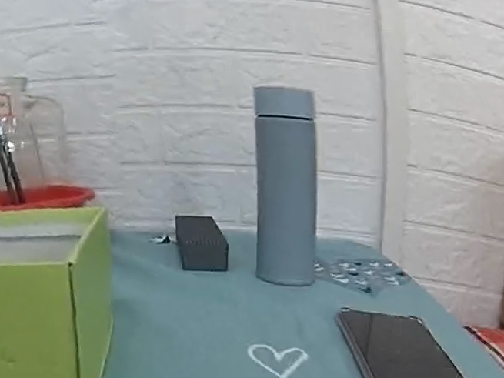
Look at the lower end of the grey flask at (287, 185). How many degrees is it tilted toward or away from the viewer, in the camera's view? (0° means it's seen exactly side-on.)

5° away from the viewer

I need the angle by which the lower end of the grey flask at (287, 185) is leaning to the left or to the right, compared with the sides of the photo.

1° to the right

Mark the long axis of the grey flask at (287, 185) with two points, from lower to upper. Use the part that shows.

(285, 285) and (283, 86)

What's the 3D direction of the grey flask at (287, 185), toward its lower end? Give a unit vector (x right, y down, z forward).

x=-0.02, y=1.00, z=0.10

